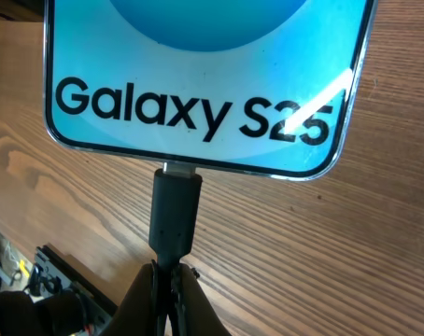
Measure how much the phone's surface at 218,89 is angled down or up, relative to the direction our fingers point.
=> Up by 10 deg.
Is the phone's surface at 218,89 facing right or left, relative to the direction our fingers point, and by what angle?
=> Left by 8 deg.
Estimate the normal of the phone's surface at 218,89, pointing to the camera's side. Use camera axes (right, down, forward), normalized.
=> (0.01, 0.26, -0.97)
